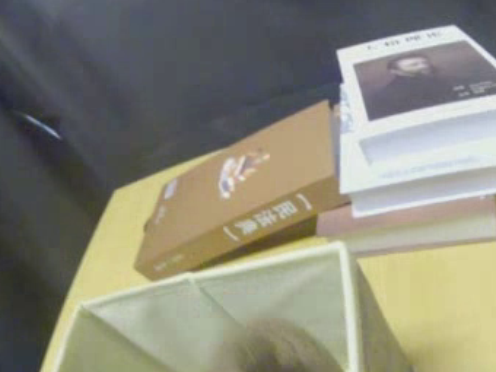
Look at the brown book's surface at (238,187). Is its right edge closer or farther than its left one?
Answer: closer
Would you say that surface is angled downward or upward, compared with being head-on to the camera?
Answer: upward
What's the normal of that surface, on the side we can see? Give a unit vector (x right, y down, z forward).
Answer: [-0.61, -0.64, -0.46]
